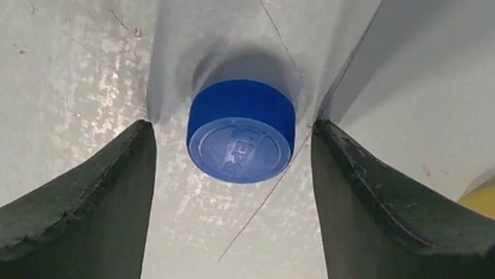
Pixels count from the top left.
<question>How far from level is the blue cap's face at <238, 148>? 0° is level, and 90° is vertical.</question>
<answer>2°</answer>
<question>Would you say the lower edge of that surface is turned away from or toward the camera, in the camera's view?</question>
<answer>Away from the camera</answer>
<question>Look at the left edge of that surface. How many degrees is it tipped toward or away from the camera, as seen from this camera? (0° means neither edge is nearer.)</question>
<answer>5° away from the camera</answer>
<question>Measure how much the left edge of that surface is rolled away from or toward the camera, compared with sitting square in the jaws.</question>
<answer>3° away from the camera</answer>
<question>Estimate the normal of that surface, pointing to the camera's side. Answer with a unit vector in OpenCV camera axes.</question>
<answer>x=-0.04, y=0.73, z=-0.69</answer>
